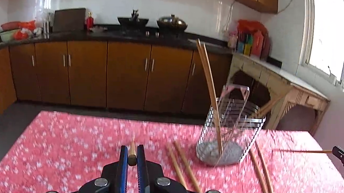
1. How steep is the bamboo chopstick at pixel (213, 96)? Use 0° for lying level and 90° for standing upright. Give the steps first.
Ends: upper (198, 38); lower (220, 156)
Axis, lower to upper (right, down, forward): x=-0.29, y=-0.86, z=-0.43
Up: x=0.20, y=-0.89, z=-0.40
Result: 61°
